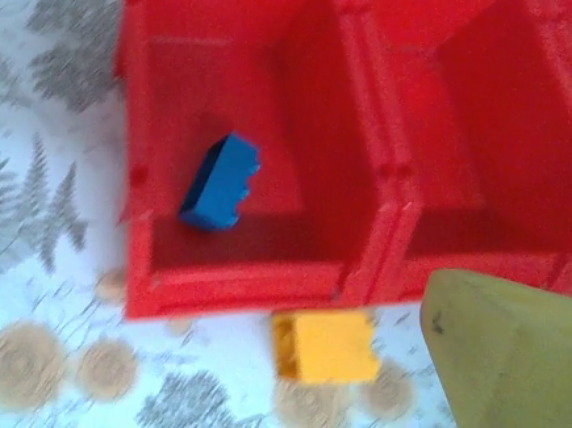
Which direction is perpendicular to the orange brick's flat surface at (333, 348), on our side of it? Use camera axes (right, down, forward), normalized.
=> x=0.36, y=-0.22, z=-0.91
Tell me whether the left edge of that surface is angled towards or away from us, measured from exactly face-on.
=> Towards
